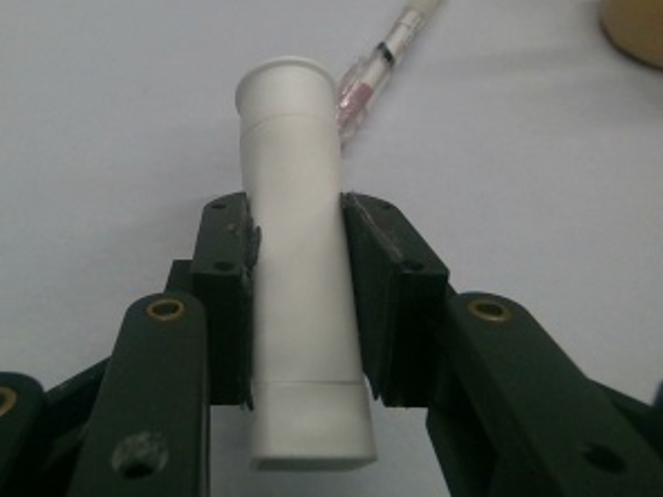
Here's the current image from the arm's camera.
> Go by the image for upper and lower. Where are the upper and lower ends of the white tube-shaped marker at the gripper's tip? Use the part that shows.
(283, 58) and (313, 463)
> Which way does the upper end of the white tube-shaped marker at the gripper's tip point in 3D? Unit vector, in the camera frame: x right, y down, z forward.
[-0.09, -0.95, 0.31]
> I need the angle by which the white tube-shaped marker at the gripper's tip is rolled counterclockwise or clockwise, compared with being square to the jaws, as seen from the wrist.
Counterclockwise by 2°
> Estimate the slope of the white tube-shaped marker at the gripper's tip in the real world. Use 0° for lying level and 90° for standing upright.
14°
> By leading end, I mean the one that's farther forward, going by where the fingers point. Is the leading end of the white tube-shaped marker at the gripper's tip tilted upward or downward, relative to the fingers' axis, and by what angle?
Upward by 51°
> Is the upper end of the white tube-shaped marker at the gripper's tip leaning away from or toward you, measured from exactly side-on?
Away from me
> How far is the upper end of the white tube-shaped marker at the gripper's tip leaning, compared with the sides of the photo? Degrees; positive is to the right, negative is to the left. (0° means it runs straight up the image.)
-4
